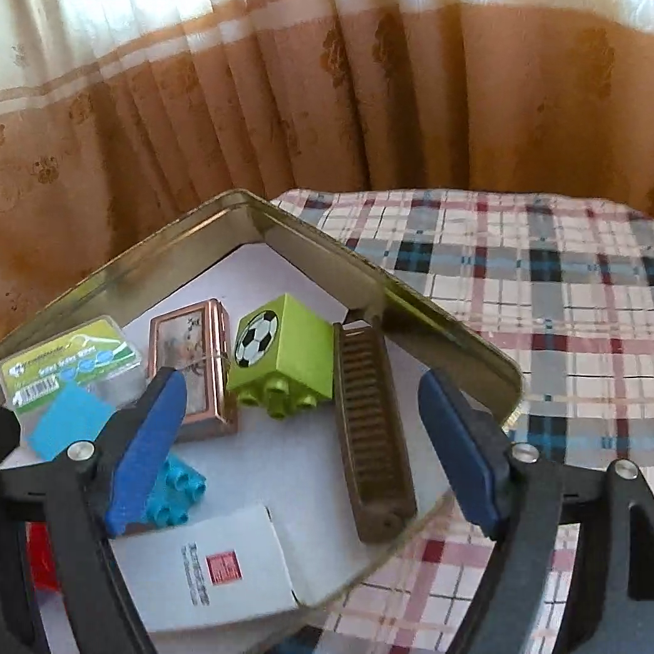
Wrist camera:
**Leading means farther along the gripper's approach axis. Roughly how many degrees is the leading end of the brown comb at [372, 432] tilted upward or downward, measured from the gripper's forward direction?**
27° up.

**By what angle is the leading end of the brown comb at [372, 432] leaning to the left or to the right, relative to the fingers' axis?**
2° left.

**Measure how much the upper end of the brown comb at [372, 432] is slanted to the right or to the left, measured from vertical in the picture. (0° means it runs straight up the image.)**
8° left.

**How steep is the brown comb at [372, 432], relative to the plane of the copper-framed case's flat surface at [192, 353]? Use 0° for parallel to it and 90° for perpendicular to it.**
5°.

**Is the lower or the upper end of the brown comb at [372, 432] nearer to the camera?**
Lower.

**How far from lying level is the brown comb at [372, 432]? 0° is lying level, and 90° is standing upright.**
3°.

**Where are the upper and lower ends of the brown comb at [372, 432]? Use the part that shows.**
[355, 320] and [385, 543]

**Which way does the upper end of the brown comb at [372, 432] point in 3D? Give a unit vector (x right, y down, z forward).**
(-0.07, -0.77, 0.64)

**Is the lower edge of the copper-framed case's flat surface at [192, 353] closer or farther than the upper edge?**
Closer.

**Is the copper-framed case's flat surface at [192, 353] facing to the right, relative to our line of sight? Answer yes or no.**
No.

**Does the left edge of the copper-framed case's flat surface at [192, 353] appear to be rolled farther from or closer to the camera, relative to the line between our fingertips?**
Farther.

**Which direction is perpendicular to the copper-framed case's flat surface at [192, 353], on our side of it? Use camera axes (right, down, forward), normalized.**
(-0.20, -0.55, -0.81)

